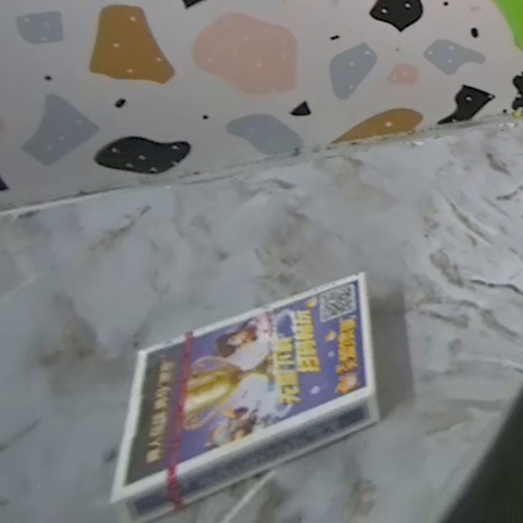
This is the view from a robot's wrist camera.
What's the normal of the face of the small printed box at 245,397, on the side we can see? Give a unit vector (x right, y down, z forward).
x=-0.23, y=-0.67, z=-0.71
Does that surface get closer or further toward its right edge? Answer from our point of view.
Closer
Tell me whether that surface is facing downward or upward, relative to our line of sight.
Upward
